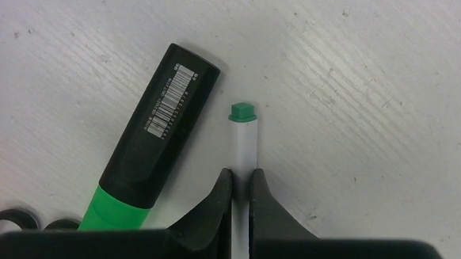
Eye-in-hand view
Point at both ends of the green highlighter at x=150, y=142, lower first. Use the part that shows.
x=104, y=237 and x=194, y=54

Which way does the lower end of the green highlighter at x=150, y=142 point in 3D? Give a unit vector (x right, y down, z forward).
x=-0.47, y=0.86, z=0.20

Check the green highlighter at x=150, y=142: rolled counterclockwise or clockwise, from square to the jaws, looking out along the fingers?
Clockwise

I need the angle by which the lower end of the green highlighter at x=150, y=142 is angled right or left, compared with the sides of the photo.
Left by 26 degrees

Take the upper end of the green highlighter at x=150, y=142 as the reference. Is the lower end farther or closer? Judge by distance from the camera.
Farther

